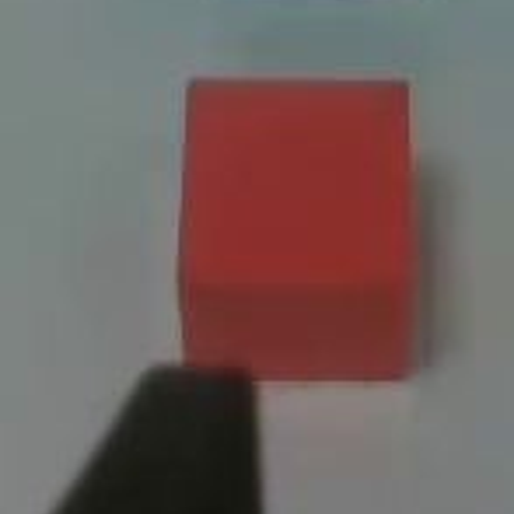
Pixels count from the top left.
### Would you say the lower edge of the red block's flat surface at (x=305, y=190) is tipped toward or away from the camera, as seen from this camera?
toward the camera

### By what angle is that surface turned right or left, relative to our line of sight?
1 degree right

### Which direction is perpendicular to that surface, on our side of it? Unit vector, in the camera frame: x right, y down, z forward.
(0.00, -0.44, -0.90)

